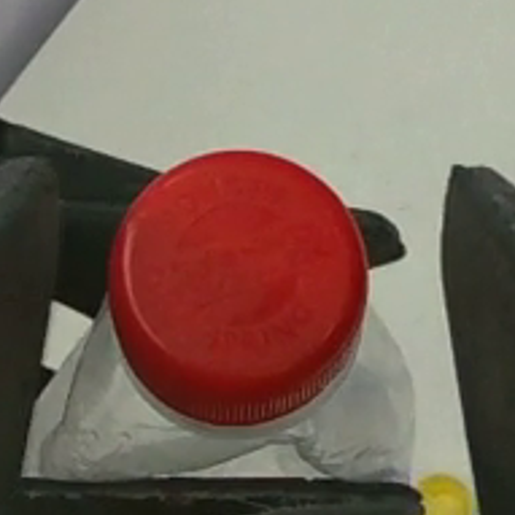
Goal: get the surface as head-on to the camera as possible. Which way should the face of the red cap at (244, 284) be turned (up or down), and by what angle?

turn it down by 18°

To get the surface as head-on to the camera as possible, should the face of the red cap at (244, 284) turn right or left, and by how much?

turn it right by 3°

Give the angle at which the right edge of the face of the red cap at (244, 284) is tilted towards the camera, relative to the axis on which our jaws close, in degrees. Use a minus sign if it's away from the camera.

2

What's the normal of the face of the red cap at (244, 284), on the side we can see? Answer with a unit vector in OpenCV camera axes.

[-0.03, -0.33, -0.94]

